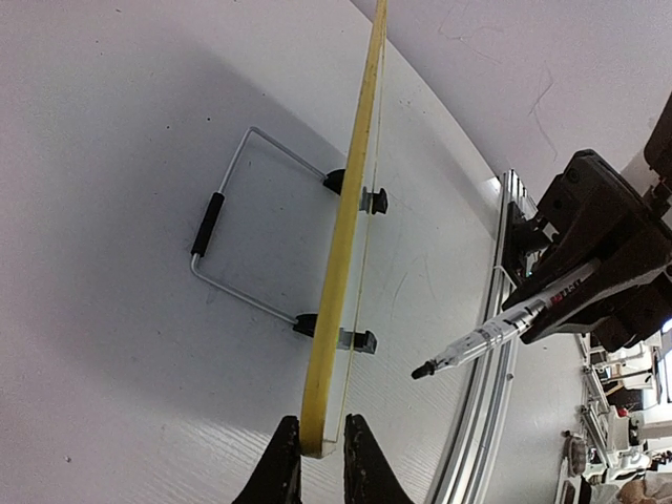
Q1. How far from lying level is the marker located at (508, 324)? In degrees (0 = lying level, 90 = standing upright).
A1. 21°.

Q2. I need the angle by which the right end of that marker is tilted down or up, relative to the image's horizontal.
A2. 33° up.

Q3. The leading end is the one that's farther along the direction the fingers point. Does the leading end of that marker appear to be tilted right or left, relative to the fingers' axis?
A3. Right.

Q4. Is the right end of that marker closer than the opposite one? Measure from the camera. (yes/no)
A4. No.

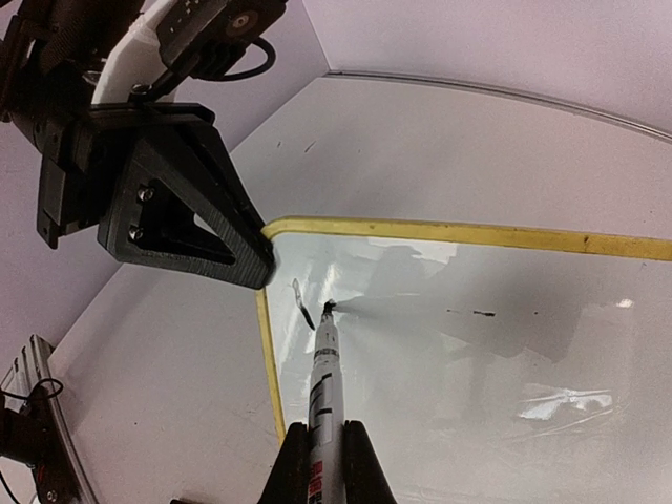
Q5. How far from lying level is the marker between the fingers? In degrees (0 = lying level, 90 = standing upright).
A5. 25°.

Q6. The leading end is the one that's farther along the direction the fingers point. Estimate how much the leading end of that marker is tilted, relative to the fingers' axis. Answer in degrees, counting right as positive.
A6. 0

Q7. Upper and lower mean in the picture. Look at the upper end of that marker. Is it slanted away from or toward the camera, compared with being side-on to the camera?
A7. Away.

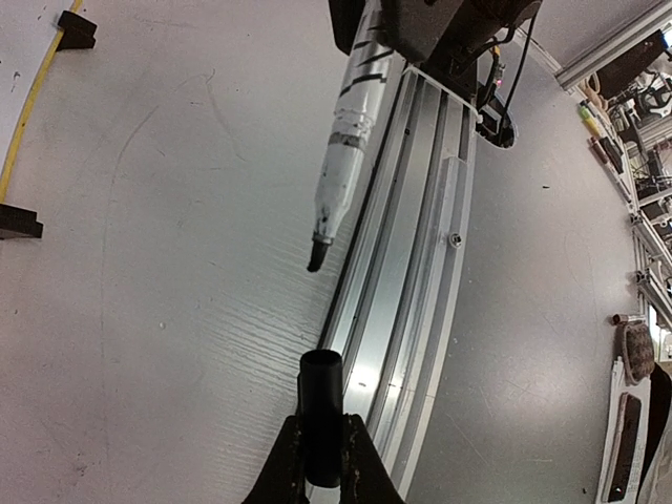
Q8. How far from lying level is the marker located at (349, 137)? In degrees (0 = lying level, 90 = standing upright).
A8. 23°.

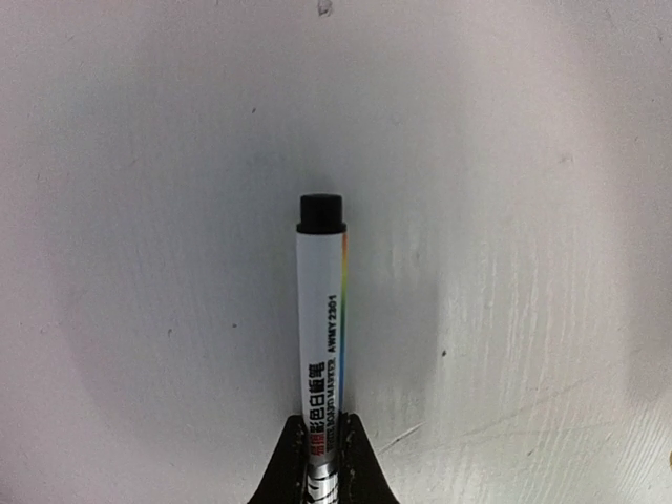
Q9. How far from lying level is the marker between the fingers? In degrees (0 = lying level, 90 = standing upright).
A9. 1°.

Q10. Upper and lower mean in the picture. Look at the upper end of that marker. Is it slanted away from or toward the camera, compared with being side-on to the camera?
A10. Toward.

